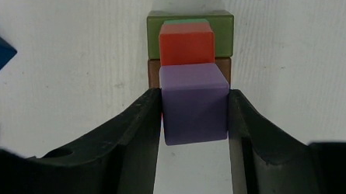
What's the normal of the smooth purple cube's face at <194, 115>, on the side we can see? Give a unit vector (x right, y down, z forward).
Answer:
(0.02, 0.43, -0.90)
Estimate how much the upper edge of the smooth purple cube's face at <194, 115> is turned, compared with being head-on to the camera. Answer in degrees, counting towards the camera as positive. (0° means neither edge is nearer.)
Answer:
29
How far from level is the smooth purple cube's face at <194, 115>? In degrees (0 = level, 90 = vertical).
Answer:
3 degrees
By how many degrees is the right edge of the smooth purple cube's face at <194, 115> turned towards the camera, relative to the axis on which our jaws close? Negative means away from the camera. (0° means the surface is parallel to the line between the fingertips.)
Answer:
-7
